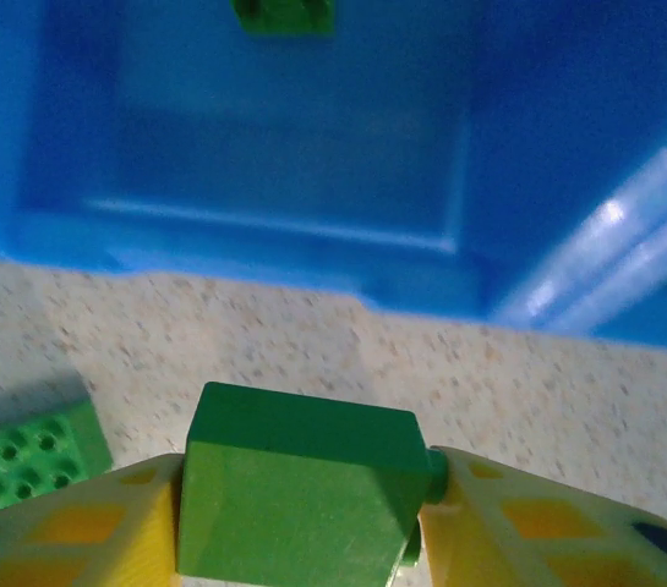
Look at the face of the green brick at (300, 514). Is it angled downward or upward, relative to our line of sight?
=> Down
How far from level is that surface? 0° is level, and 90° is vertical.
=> 13°
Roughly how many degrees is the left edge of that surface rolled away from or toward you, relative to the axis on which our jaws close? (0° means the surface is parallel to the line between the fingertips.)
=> 0°
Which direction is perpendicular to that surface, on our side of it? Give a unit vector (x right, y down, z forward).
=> x=0.06, y=0.37, z=-0.93
